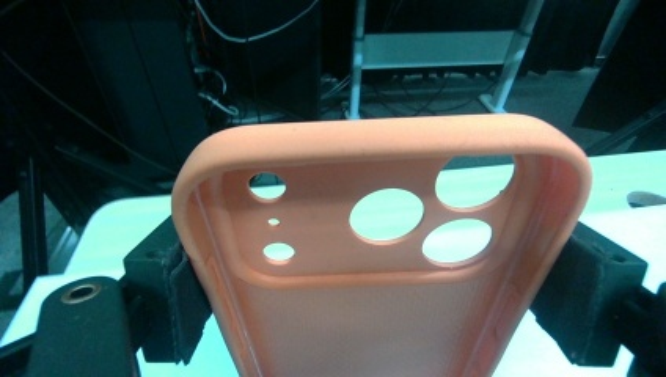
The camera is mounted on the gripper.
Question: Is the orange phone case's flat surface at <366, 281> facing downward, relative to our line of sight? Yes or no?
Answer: yes

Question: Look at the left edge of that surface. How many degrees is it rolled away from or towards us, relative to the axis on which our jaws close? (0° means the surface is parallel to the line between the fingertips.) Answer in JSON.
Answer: {"direction": "towards", "degrees": 1}

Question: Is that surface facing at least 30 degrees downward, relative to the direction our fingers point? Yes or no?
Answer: no

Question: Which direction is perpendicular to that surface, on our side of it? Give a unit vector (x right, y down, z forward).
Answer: (0.01, 0.52, -0.85)

